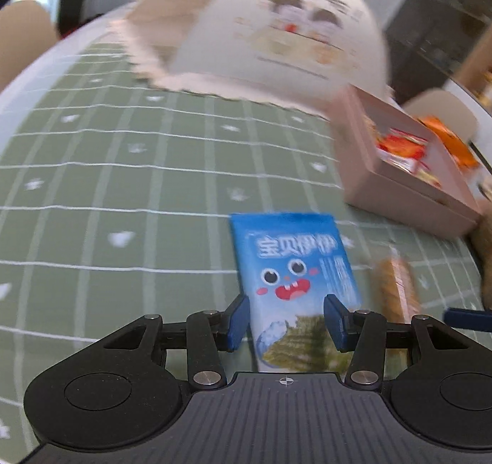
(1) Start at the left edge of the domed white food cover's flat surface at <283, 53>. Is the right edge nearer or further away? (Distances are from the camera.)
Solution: Further away.
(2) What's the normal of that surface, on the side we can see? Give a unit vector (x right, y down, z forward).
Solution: x=0.20, y=0.38, z=-0.90
